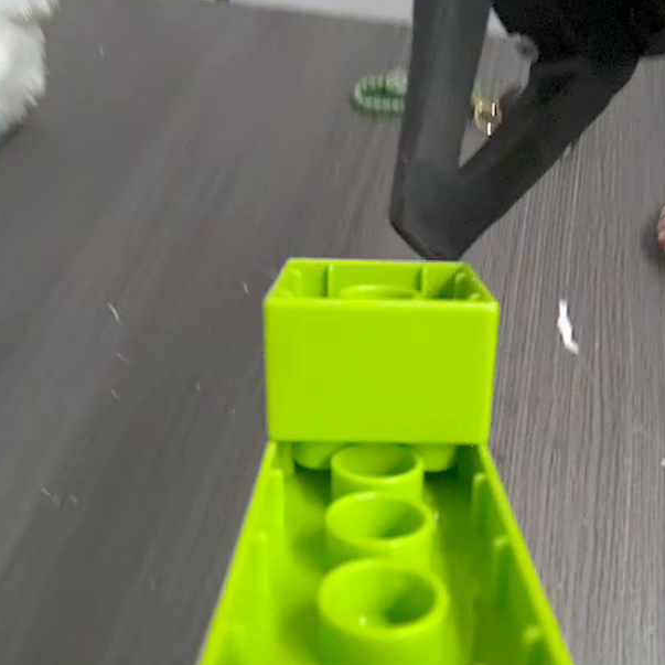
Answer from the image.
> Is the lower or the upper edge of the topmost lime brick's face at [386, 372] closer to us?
the upper edge
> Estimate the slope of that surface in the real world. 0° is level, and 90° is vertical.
56 deg
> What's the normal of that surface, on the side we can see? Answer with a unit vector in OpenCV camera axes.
[-0.04, 0.22, -0.97]
